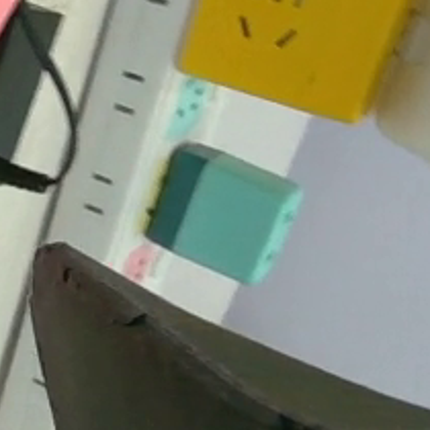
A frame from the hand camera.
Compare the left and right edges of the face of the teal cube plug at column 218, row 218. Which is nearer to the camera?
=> Right
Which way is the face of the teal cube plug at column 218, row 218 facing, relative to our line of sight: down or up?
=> Down
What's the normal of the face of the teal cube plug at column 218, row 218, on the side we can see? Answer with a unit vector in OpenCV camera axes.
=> [-0.21, 0.21, -0.95]
